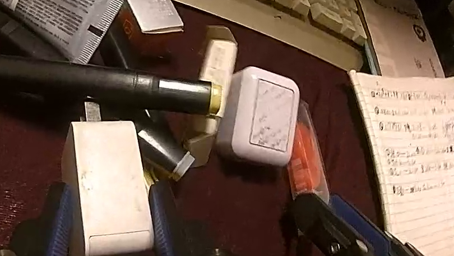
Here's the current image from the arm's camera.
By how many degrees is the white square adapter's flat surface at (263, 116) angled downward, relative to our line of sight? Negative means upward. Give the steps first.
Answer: Normal (right, down, forward): [0.39, -0.16, -0.91]
Result: -13
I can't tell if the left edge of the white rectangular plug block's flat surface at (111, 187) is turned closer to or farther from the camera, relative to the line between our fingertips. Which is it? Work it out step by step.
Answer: Normal (right, down, forward): [0.46, -0.44, -0.77]
Line between the fingertips: [0.94, -0.01, 0.35]
Result: Closer
